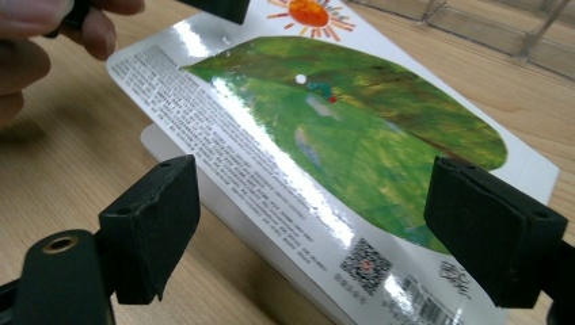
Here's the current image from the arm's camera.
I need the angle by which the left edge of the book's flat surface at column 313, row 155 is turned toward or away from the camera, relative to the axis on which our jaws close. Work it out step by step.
Normal (right, down, forward): x=0.10, y=-0.44, z=-0.89
Line between the fingertips: x=1.00, y=0.01, z=0.01
Result: Toward the camera by 5°
